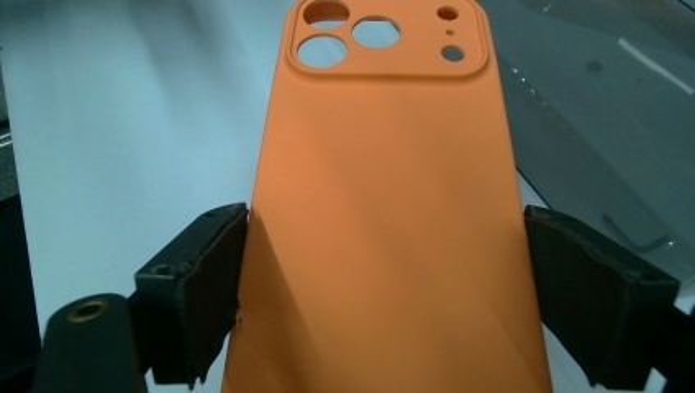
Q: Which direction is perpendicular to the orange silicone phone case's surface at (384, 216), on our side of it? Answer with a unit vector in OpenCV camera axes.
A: (-0.05, -0.41, -0.91)
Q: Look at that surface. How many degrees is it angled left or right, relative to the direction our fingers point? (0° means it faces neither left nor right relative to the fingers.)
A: 5° left
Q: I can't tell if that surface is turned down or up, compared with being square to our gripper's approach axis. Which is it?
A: Up
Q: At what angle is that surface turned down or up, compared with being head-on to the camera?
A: 21° up
